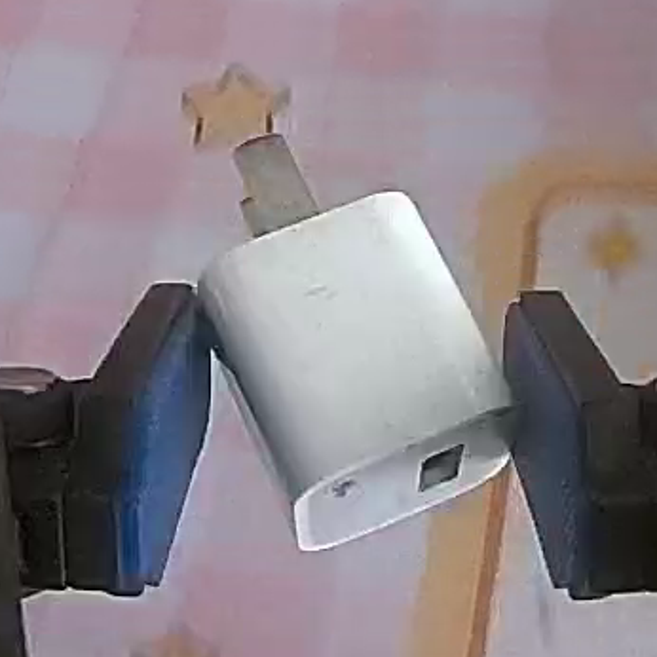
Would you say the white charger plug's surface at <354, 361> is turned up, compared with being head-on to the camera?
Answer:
yep
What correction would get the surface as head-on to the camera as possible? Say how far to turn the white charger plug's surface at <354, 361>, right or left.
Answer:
turn it left by 2°
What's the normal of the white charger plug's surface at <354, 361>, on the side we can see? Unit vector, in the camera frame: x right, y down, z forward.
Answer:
x=0.01, y=-0.37, z=-0.93
